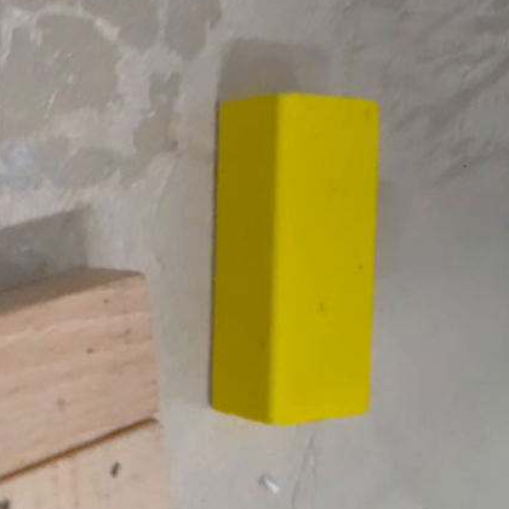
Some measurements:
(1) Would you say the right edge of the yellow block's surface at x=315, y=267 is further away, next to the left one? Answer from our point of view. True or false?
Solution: True
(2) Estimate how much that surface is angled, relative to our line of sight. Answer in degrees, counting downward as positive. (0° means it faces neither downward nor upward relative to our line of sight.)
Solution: 6
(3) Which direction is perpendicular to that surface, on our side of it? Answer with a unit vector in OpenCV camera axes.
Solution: [0.77, 0.05, -0.64]
